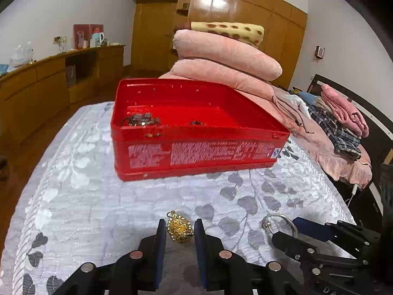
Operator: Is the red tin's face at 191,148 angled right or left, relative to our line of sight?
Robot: Right.
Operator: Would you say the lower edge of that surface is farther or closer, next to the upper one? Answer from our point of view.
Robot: Farther.
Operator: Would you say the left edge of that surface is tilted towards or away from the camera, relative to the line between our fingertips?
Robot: Towards.
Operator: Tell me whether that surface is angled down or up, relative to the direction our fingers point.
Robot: Down.
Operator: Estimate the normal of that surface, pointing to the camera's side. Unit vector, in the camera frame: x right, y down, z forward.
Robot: (0.33, 0.58, -0.74)
